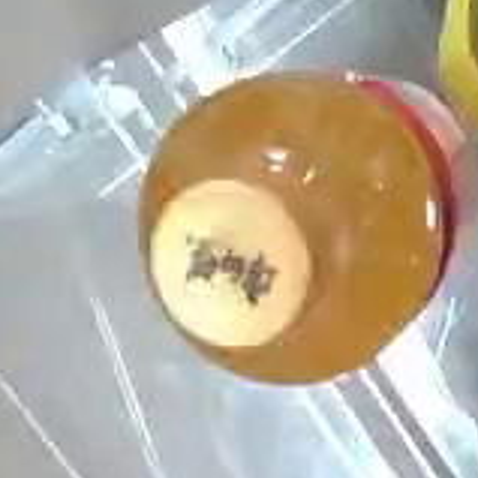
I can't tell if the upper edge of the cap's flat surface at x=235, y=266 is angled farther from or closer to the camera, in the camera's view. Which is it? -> closer to the camera
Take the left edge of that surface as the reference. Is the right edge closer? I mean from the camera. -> yes
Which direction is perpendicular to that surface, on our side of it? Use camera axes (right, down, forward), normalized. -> x=-0.27, y=0.16, z=-0.95
